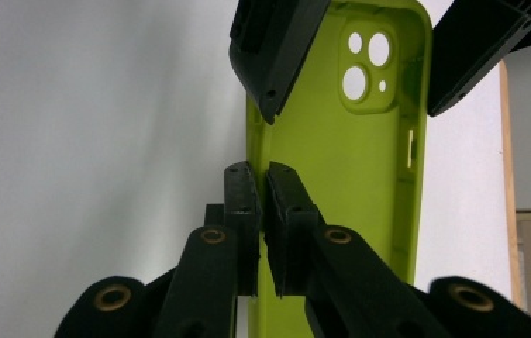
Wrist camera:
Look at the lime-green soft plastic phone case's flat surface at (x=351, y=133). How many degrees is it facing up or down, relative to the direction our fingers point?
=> Up by 5°
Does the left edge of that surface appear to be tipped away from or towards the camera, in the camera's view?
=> Towards
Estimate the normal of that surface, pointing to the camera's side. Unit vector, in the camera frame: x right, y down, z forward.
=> x=0.28, y=0.21, z=-0.94
